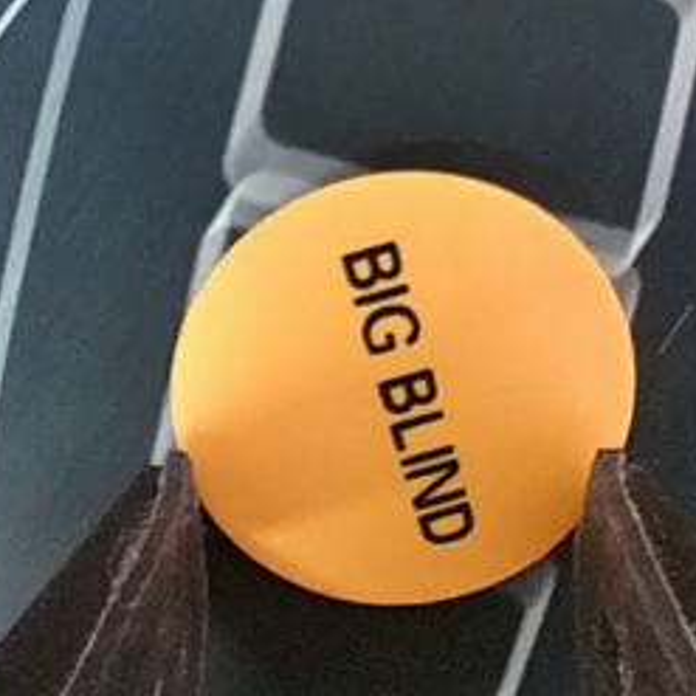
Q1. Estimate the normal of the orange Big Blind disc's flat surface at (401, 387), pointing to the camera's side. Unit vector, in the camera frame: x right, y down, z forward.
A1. (0.01, 0.25, -0.97)

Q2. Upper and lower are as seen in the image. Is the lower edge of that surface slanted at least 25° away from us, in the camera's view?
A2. nope

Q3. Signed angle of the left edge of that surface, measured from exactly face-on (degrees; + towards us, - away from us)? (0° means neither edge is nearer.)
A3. 4

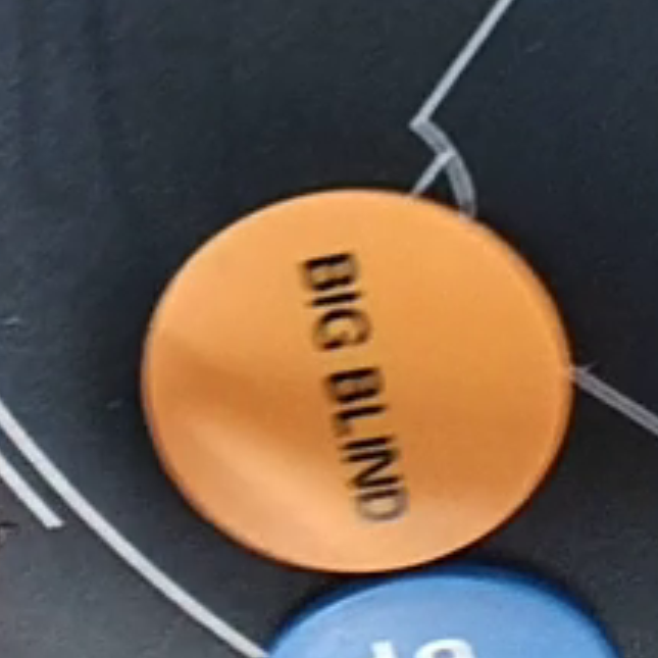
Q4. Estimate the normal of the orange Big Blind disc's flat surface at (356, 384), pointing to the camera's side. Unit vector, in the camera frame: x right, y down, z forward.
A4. (-0.06, 0.33, -0.94)

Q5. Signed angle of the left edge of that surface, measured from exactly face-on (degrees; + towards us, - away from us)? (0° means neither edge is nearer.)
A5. -2

